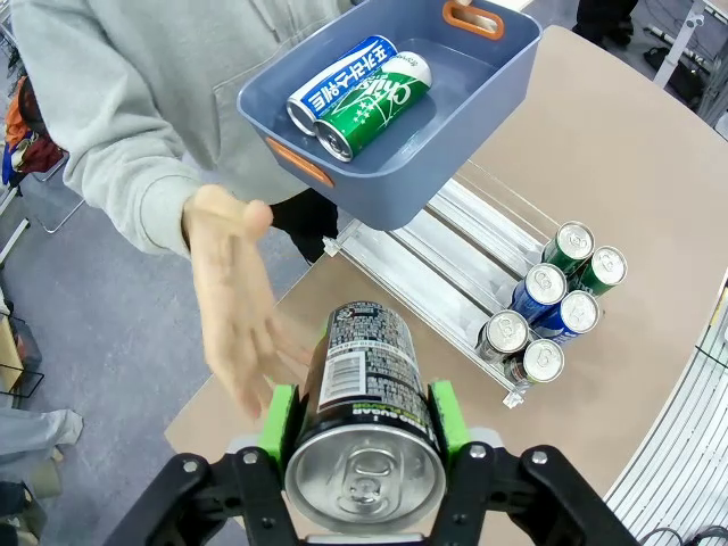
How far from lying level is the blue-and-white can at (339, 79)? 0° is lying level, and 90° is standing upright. 2 degrees
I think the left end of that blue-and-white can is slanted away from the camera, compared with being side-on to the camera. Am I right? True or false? False
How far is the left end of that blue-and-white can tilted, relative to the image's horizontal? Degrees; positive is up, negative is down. -39
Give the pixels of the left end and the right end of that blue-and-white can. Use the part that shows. (290, 119) and (389, 40)
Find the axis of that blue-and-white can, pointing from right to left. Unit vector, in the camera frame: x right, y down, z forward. [-0.66, 0.73, -0.19]
